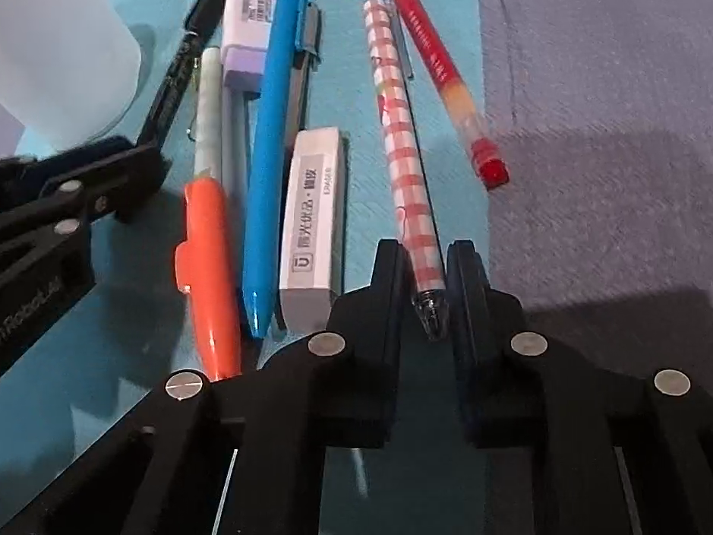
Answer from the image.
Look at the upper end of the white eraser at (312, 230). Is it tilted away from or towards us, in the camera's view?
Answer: Away.
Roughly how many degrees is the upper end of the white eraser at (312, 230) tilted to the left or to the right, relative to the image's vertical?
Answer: 5 deg right.
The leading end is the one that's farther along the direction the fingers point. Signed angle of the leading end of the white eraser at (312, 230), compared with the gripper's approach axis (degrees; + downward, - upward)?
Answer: -41
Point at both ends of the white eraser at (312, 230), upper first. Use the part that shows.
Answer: (323, 126) and (304, 333)
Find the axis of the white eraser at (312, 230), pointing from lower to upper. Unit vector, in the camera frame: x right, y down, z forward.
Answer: x=0.05, y=-0.95, z=0.30
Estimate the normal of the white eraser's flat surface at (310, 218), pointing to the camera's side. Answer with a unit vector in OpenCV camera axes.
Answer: x=-0.26, y=-0.33, z=-0.91
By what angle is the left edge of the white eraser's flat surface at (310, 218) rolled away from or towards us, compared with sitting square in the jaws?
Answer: 8 deg away.
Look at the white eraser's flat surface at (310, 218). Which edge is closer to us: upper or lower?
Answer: Lower.
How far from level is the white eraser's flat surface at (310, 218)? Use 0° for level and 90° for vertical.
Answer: 3 deg.
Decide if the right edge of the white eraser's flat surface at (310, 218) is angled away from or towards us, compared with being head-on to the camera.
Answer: Towards.
